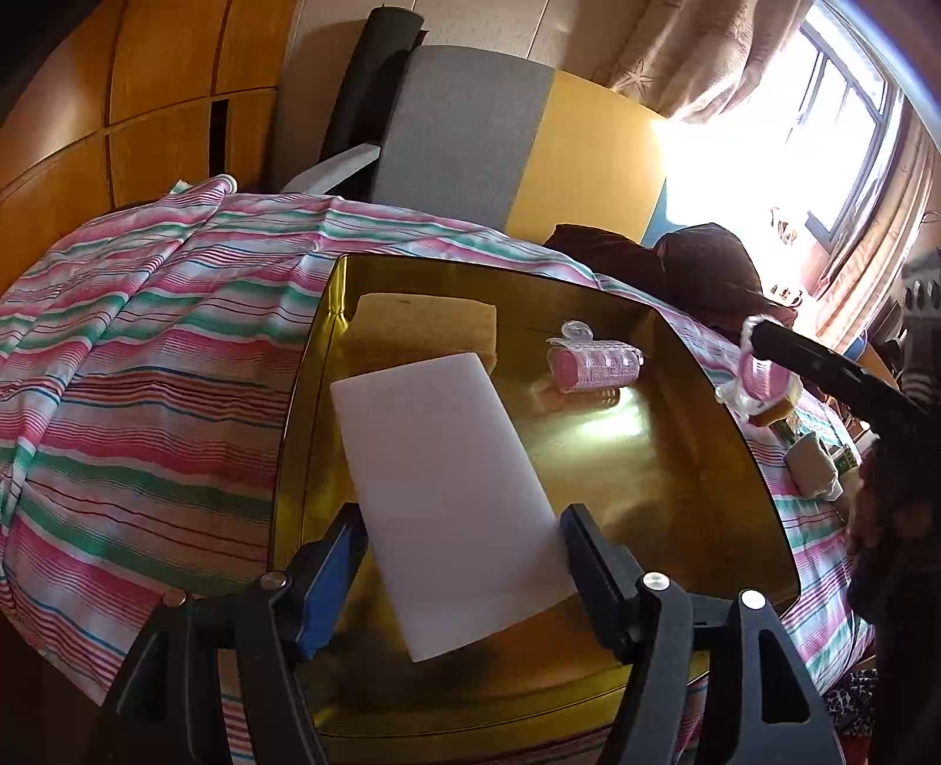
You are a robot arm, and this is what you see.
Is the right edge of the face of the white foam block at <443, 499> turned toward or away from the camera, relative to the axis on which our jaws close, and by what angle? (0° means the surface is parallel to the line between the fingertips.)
away from the camera by 4°
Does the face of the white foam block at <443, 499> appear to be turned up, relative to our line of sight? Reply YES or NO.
YES
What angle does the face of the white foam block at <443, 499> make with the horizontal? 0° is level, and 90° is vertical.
12°
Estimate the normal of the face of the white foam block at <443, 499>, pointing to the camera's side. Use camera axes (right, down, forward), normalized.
x=0.10, y=-0.58, z=-0.81
